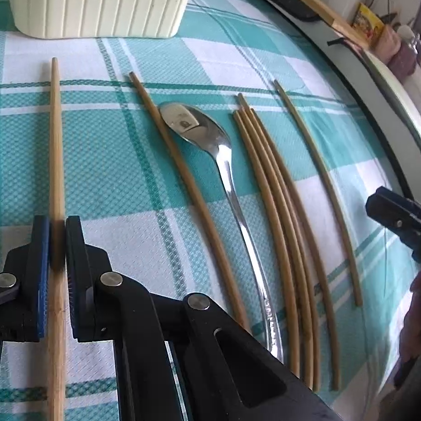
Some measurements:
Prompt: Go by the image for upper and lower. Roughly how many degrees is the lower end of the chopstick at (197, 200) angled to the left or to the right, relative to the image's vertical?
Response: Right by 24 degrees

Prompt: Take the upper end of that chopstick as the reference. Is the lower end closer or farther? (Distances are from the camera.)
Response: Closer

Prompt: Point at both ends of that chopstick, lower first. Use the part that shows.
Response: (245, 334) and (130, 72)

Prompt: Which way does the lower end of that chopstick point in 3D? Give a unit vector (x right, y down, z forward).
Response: (0.42, 0.88, -0.20)

